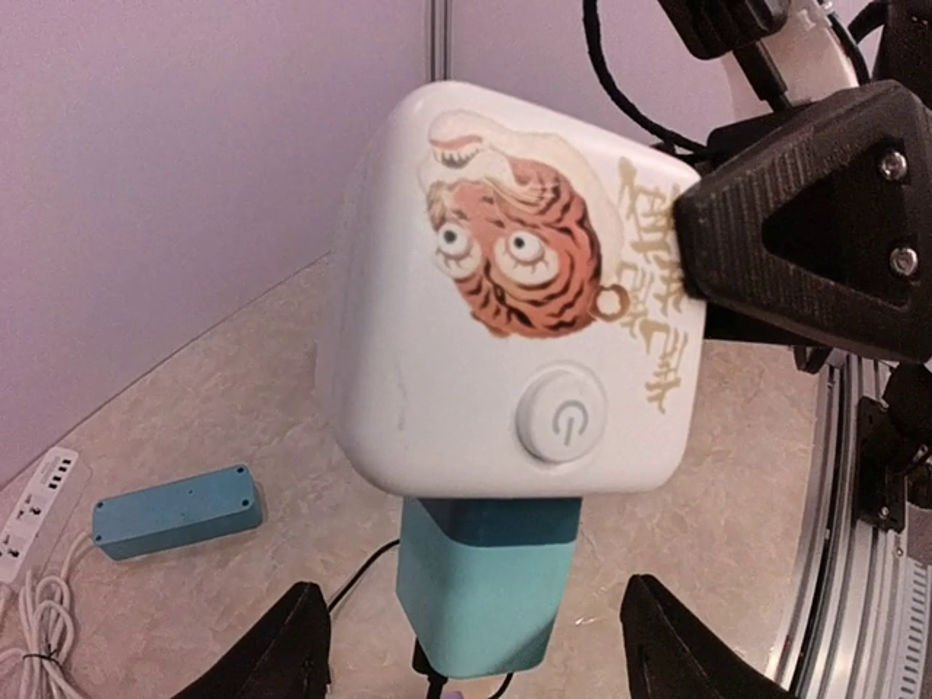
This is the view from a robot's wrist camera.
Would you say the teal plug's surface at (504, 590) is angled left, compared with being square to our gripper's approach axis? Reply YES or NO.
NO
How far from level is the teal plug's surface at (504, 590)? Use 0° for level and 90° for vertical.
61 degrees.
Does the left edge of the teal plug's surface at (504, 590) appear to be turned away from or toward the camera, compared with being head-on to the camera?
Toward.
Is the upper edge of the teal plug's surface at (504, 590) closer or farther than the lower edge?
Closer.
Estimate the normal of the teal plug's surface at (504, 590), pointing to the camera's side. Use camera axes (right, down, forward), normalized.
[0.25, 0.19, -0.95]
